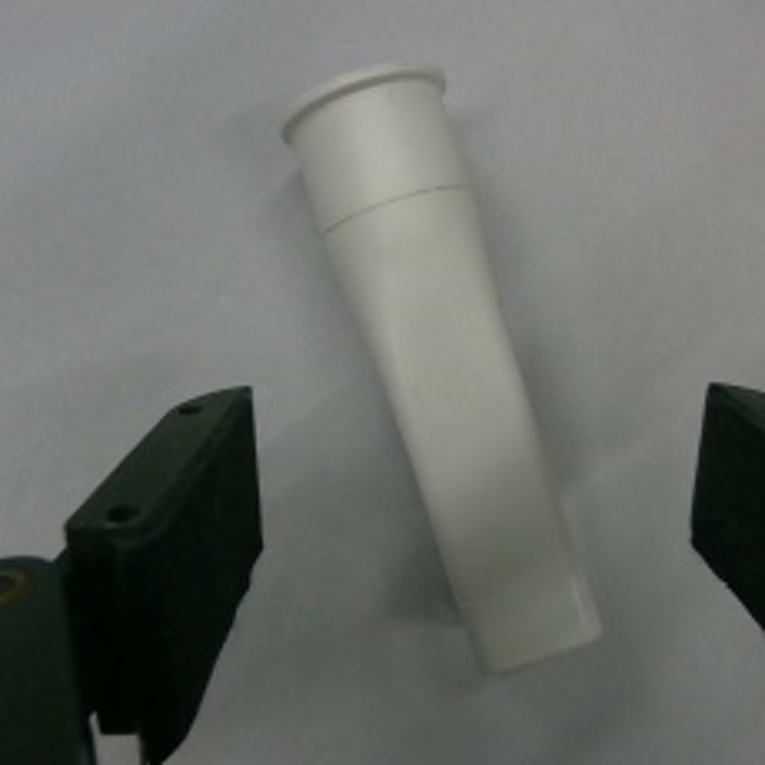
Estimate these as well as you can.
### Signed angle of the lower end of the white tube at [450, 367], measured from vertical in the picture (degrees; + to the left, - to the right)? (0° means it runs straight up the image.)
-18

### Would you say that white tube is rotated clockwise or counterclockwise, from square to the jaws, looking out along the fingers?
CCW.

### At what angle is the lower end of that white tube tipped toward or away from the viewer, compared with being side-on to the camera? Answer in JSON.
{"direction": "away", "degrees": 3}

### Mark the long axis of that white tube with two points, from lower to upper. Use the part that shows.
[544, 658] and [356, 74]

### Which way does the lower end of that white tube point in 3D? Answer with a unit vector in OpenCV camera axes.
[0.31, 0.95, 0.03]

